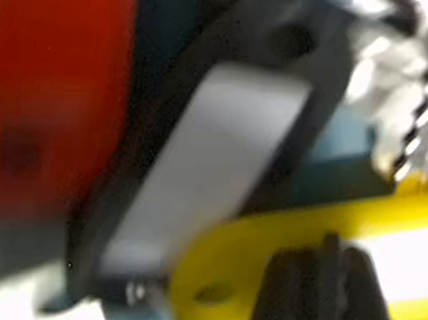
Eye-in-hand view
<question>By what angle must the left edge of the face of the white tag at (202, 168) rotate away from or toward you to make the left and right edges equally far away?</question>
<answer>turn it away from me by 13°</answer>
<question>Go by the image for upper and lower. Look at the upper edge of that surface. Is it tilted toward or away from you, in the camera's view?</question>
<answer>toward</answer>
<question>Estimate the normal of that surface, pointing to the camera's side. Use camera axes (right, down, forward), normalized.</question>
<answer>(0.17, 0.68, -0.71)</answer>
